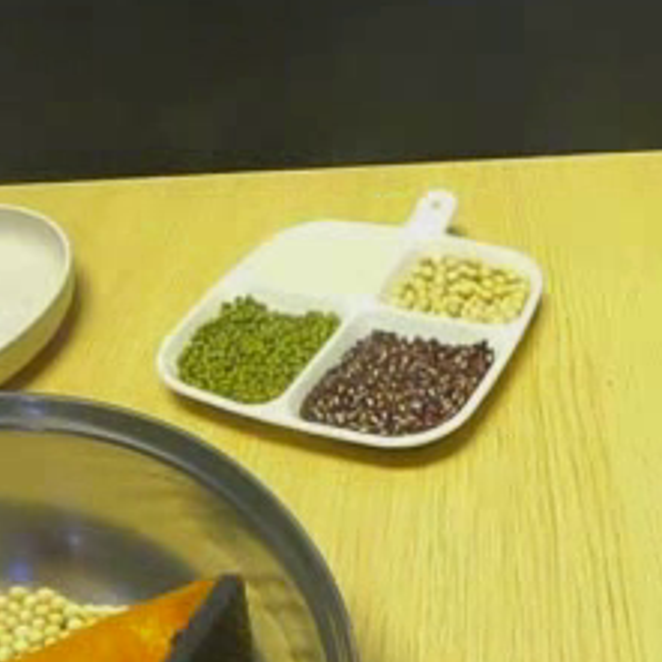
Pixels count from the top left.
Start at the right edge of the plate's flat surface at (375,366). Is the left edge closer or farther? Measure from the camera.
Farther
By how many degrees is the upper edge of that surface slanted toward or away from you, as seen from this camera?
Away by 46°
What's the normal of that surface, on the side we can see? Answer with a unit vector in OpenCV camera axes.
(-0.19, -0.74, -0.64)
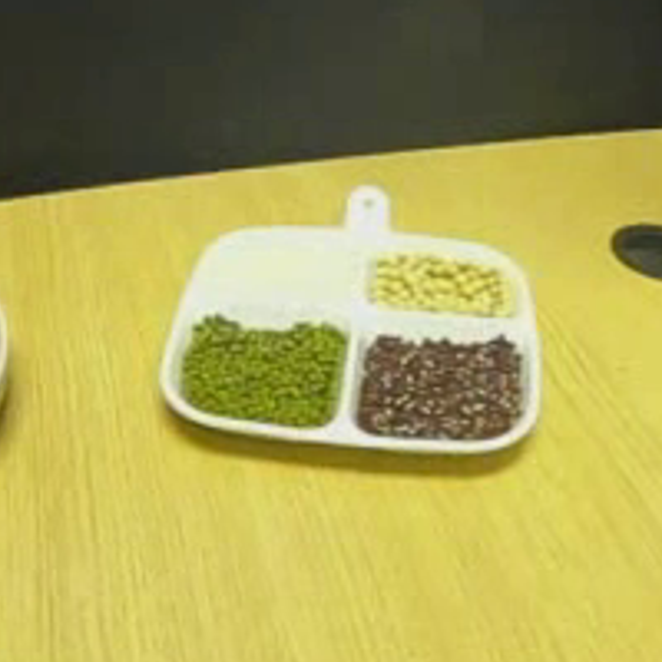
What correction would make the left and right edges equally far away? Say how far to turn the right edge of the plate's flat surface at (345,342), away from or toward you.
Turn it toward me by 1°
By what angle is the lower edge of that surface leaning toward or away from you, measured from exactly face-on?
Toward by 50°
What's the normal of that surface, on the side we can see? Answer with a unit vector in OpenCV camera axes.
(0.00, -0.77, -0.63)
